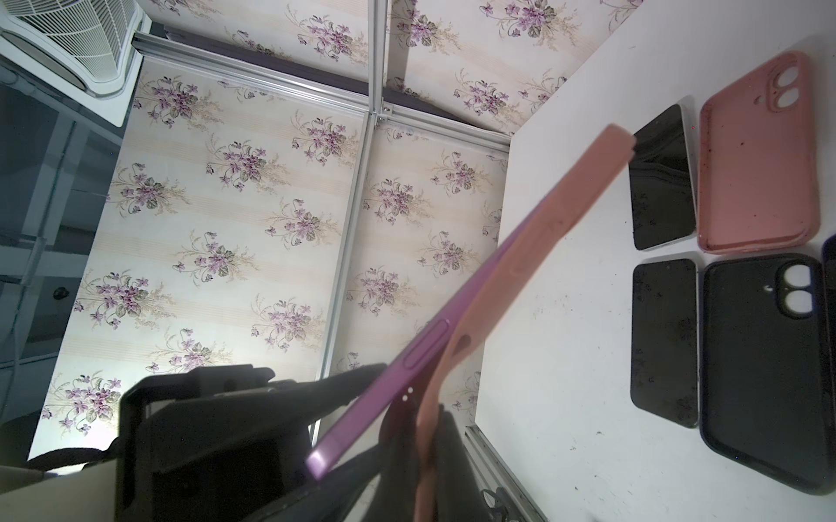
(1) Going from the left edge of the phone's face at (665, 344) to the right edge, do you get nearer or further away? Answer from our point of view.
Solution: nearer
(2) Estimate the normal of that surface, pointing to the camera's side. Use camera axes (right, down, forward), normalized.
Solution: (-0.98, -0.16, -0.14)
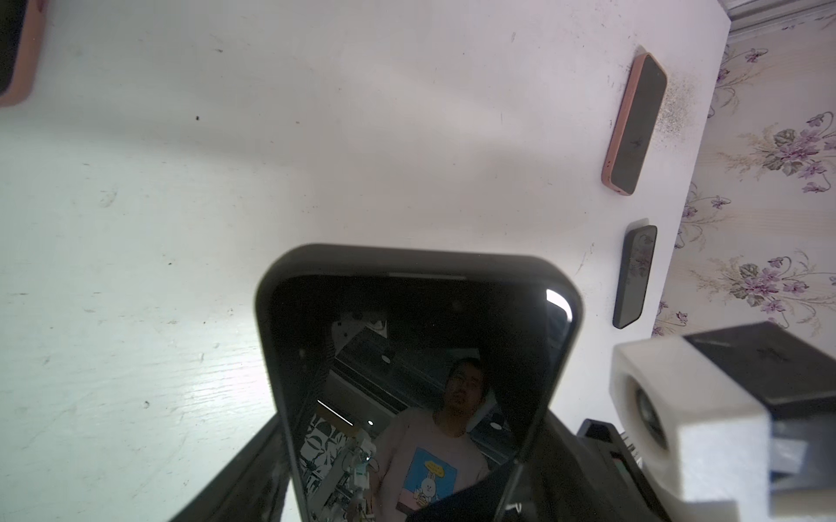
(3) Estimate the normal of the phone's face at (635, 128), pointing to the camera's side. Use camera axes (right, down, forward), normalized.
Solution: (0.51, 0.22, -0.83)
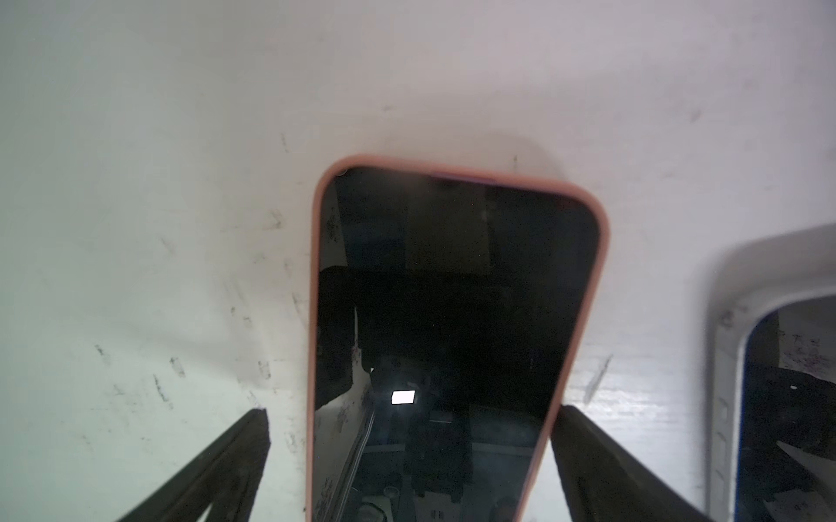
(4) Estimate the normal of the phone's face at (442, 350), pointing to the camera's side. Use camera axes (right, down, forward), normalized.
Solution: (-0.08, 0.30, -0.95)
